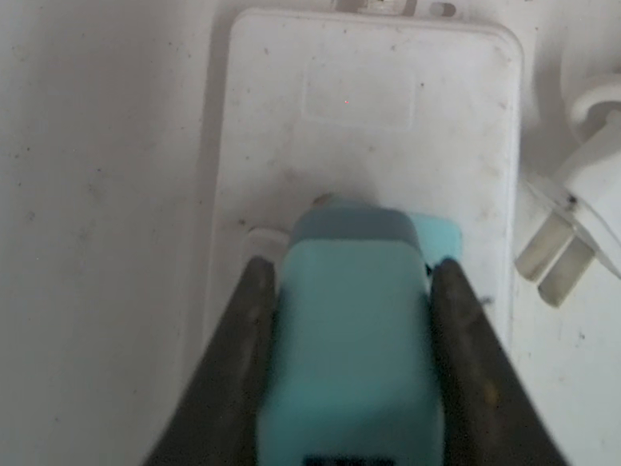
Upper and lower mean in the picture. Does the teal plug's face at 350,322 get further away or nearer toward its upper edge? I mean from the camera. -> Further away.
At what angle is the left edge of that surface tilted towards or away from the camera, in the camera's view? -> 5° away from the camera.
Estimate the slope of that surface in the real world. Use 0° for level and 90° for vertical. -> 69°.
